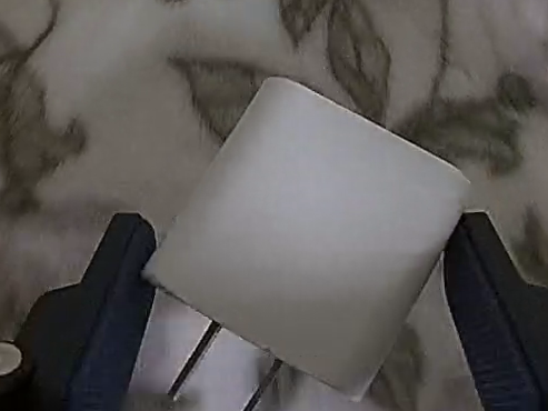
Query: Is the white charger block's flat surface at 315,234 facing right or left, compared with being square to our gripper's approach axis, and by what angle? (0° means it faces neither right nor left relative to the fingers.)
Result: left by 2 degrees
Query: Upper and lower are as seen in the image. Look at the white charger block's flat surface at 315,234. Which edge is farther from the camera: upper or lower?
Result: upper
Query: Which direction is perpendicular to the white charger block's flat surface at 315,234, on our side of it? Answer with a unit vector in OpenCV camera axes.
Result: x=-0.04, y=-0.25, z=-0.97
